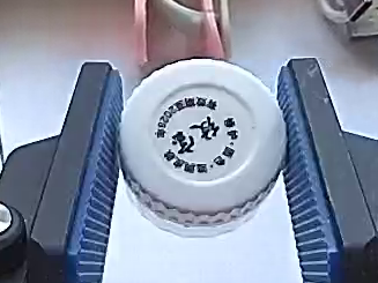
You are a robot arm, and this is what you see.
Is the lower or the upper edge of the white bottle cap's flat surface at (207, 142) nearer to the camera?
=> lower
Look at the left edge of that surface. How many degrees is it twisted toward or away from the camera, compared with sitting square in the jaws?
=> 2° away
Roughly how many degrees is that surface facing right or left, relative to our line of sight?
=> 1° left
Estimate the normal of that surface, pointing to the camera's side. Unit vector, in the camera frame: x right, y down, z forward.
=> x=-0.03, y=-0.28, z=-0.96
